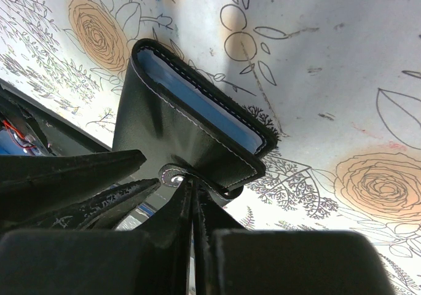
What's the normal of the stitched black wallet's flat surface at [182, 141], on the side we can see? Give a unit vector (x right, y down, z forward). x=-0.49, y=0.64, z=-0.59
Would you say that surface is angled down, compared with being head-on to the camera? Yes
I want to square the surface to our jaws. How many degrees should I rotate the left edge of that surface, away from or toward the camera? Turn it 32° toward the camera
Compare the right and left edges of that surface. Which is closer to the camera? The right edge
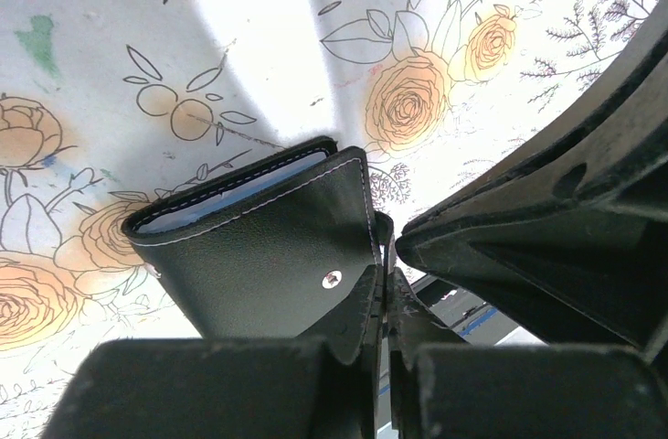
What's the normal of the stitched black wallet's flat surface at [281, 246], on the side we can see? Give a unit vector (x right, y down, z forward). x=0.49, y=0.49, z=-0.72
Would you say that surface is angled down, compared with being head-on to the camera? Yes
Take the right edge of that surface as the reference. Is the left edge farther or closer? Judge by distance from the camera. Closer
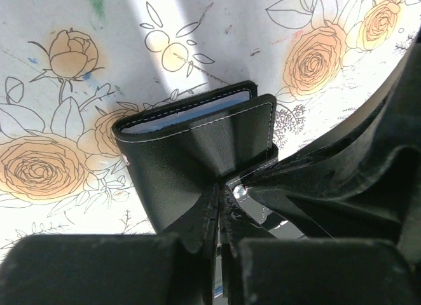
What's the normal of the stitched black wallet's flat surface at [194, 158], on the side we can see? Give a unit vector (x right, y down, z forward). x=0.34, y=0.58, z=-0.74
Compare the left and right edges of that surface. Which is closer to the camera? The left edge
